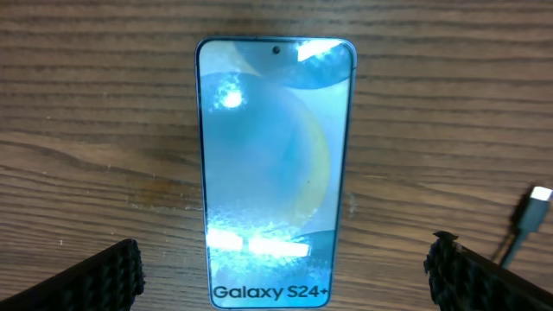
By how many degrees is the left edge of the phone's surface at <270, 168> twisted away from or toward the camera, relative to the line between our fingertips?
2 degrees toward
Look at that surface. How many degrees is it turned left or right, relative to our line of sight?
1 degree right
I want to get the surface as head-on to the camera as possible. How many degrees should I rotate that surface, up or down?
Turn it 20 degrees up
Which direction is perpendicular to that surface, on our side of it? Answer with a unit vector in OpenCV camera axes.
[0.03, 0.29, -0.96]
